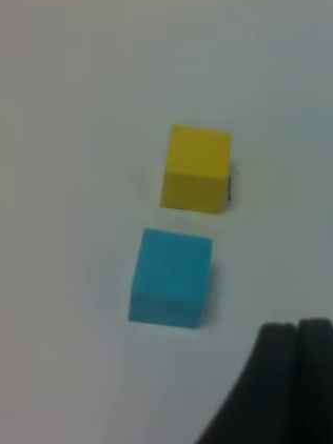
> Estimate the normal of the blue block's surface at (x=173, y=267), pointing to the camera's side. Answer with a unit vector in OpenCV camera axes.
x=0.08, y=-0.54, z=-0.84
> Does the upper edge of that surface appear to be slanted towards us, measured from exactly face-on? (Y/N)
N
